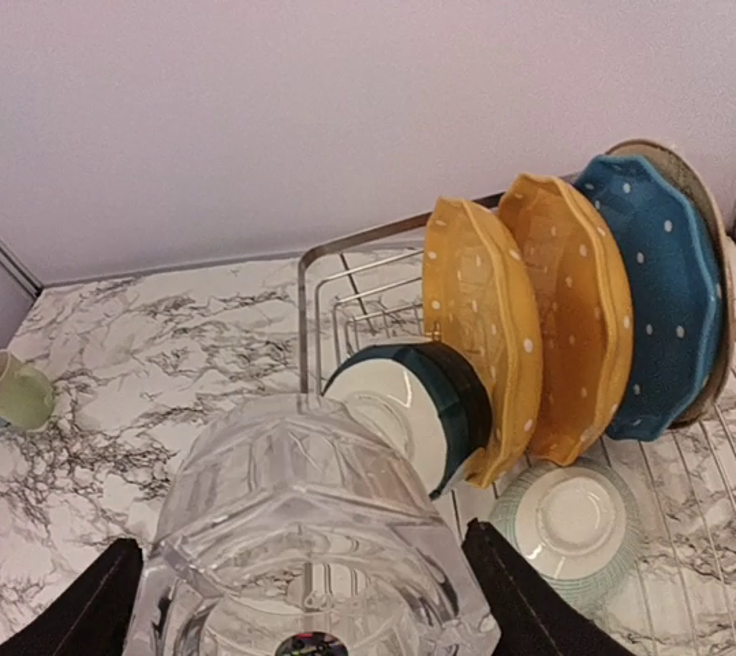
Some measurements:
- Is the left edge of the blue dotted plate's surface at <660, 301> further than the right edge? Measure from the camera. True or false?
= True
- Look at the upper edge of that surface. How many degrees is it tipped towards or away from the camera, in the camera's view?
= 6 degrees towards the camera
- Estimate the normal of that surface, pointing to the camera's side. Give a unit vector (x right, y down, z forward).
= [-0.99, 0.08, -0.08]
